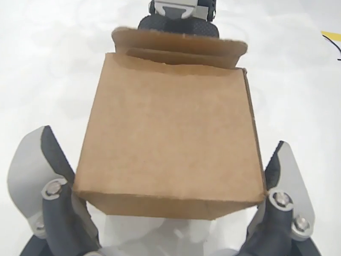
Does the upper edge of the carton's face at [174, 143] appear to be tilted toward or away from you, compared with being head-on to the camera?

away from me

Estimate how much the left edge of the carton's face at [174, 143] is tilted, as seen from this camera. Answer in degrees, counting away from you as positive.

-8

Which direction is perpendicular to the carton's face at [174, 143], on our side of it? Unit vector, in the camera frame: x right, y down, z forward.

x=0.10, y=-0.55, z=-0.83

